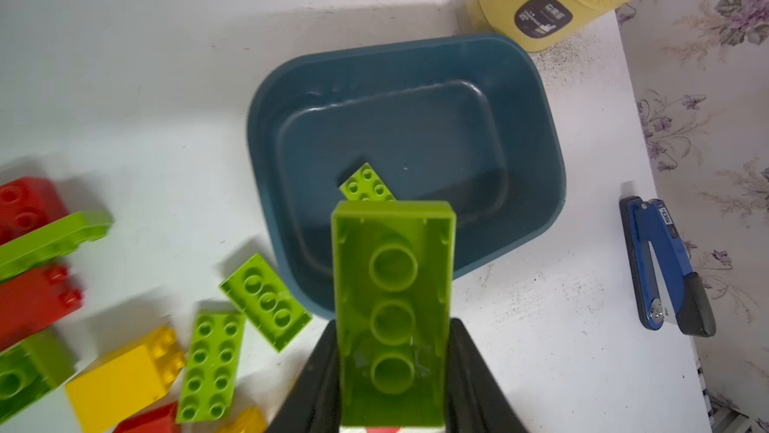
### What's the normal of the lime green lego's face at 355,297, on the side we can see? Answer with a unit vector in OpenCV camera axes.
(-0.03, 0.23, -0.97)

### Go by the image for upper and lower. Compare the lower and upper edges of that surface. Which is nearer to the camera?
Upper

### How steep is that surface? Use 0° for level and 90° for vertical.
23 deg

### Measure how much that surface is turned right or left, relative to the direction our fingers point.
0 deg

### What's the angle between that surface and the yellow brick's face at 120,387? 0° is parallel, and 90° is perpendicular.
23 deg

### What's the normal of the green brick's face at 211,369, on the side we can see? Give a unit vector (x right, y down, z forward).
(0.30, 0.03, -0.95)

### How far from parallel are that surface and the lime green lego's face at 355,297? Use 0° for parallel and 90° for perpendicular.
22 deg

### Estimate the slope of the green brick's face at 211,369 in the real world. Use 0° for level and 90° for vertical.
1 deg

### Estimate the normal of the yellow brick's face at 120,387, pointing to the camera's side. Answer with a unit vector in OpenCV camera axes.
(0.31, 0.04, -0.95)

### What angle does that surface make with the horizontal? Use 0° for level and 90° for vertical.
0 deg

